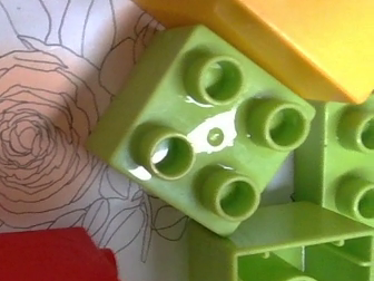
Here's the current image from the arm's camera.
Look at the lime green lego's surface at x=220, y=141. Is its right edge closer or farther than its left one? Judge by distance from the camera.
Farther.

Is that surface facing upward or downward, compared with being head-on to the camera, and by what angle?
15° down.

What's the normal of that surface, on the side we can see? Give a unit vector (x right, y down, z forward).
x=0.43, y=0.22, z=-0.88

